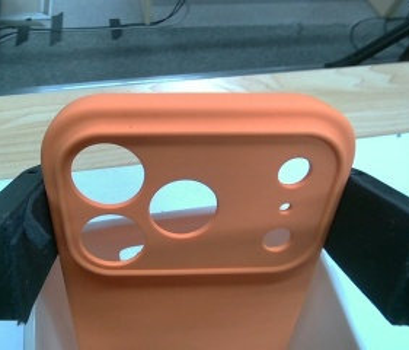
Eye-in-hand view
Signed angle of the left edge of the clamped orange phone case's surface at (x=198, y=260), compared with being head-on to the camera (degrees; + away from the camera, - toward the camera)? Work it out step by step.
Normal (right, down, forward): (0.17, 0.48, -0.86)
Result: -12
